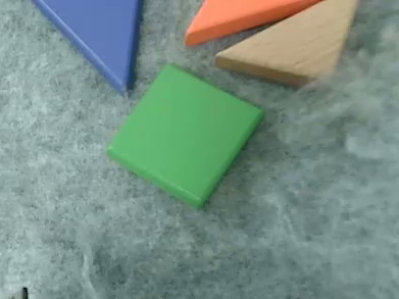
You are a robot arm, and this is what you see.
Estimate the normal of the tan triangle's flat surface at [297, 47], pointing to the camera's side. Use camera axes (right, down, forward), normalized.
(0.02, -0.34, -0.94)

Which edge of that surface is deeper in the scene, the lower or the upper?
The upper edge

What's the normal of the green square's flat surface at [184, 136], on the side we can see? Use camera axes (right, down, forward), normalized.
(0.02, -0.37, -0.93)

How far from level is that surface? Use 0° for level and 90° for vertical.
1 degree

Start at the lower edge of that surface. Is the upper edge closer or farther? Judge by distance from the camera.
Farther

